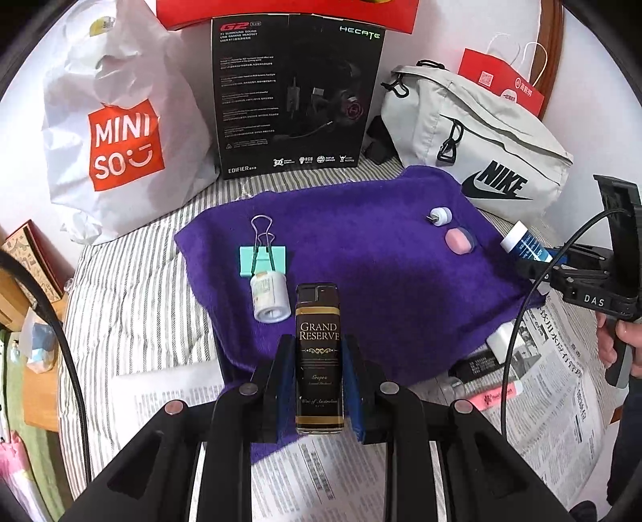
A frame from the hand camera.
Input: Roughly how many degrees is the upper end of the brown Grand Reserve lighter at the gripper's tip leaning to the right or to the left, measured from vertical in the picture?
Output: 0°.
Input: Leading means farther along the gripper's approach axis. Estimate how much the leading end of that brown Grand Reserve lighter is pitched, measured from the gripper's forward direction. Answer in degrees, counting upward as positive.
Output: 45
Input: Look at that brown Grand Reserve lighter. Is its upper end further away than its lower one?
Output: Yes.
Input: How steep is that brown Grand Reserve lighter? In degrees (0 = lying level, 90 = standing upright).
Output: 5°.
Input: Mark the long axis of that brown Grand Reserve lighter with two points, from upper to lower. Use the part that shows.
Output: (318, 283) and (318, 434)
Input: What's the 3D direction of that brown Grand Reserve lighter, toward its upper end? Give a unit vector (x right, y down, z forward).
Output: (-0.01, -0.83, 0.56)
